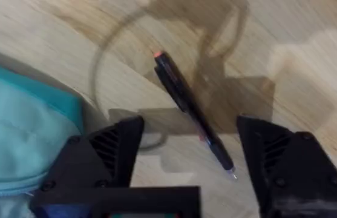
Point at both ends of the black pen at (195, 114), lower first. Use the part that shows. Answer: (237, 177) and (154, 54)
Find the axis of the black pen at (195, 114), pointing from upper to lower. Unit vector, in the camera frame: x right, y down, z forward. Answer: [0.55, 0.78, 0.30]
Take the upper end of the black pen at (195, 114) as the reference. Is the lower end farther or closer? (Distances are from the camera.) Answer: Farther
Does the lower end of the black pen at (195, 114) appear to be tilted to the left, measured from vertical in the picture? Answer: No
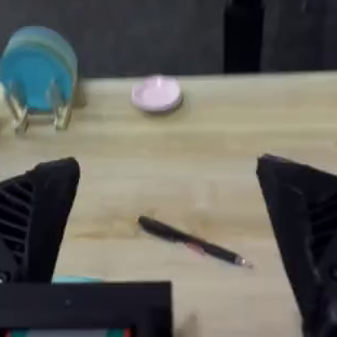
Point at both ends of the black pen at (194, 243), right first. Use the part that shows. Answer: (253, 266) and (137, 221)
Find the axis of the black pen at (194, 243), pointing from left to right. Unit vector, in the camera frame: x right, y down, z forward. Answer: [0.90, 0.29, -0.32]
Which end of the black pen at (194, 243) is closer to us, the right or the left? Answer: Right
